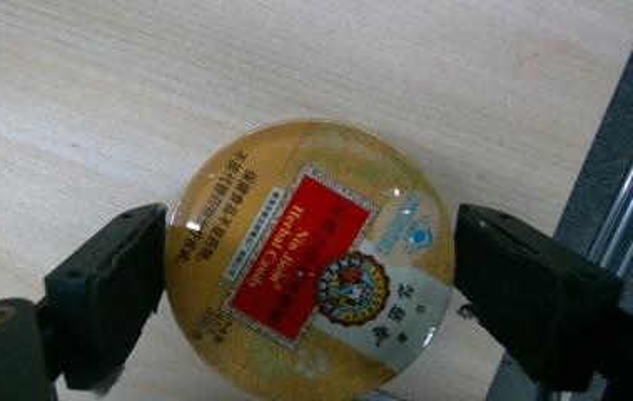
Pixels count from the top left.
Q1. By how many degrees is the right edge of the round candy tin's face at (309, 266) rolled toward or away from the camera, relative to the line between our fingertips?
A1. Away by 1 degree

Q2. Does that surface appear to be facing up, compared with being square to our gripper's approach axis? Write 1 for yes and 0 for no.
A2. 1

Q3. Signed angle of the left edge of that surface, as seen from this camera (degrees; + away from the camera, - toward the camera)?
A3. -6

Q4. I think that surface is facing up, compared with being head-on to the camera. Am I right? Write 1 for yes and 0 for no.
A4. 0

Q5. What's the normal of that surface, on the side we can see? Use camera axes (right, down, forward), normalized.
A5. [0.12, 0.09, -0.99]

